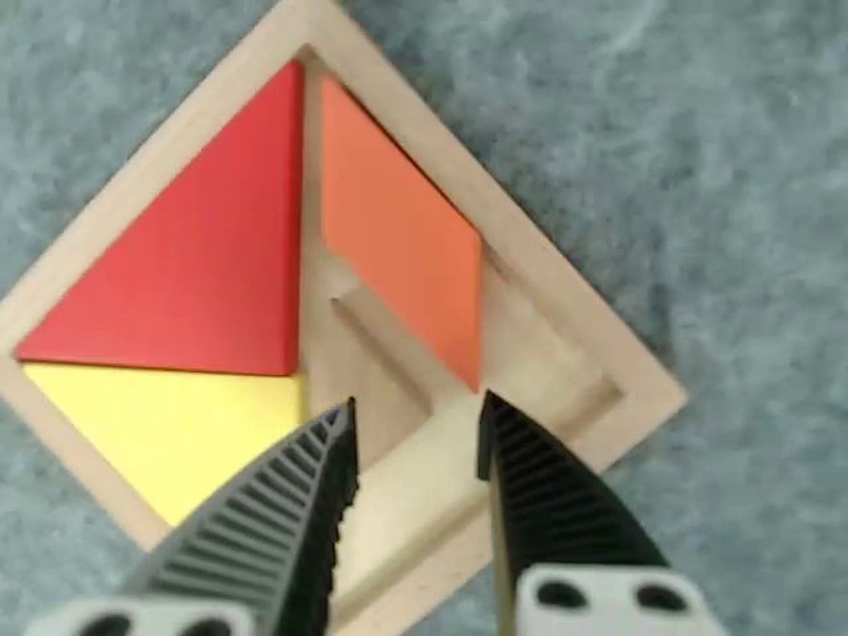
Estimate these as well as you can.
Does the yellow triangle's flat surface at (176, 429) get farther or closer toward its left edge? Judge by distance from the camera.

farther

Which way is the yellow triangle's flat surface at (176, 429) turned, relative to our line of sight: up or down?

down

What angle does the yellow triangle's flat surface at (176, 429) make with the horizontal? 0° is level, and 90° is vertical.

1 degree

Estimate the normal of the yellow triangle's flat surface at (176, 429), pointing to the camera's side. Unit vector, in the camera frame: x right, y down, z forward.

x=-0.11, y=0.15, z=-0.98

